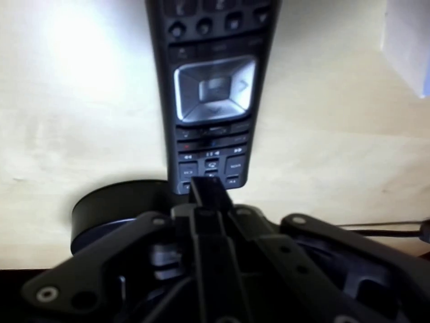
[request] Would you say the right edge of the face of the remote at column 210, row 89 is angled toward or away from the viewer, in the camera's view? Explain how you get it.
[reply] Normal (right, down, forward): x=0.18, y=0.81, z=-0.55
Result: away
